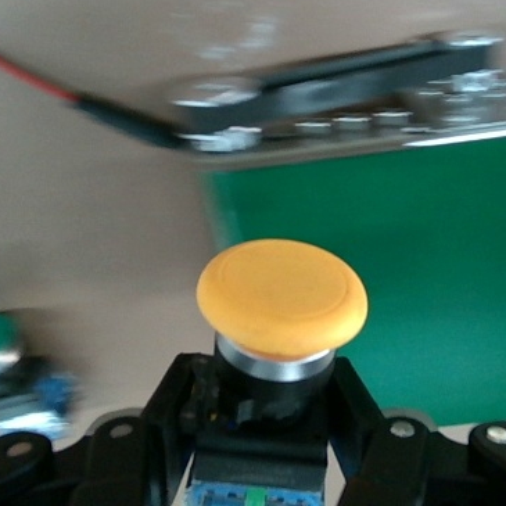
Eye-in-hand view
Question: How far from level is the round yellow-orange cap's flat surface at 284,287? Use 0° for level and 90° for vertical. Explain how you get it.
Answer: Normal (right, down, forward): (0.05, -0.74, -0.67)
Up: (-0.05, 0.57, -0.82)
Result: 83 degrees.

